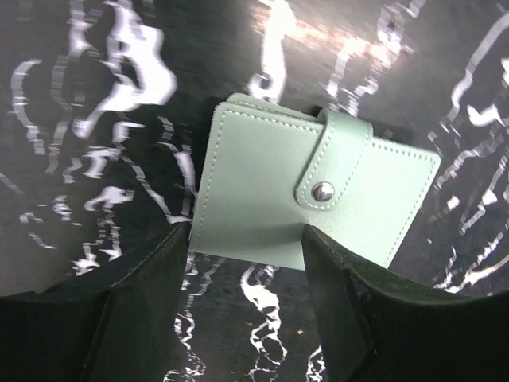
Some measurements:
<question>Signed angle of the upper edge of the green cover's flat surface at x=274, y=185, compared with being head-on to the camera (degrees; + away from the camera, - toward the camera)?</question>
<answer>-27</answer>
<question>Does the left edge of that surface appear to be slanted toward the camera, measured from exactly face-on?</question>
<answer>yep</answer>
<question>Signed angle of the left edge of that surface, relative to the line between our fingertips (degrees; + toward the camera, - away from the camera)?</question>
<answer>4</answer>
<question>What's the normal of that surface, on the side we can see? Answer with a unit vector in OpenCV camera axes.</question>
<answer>[0.09, 0.46, -0.88]</answer>
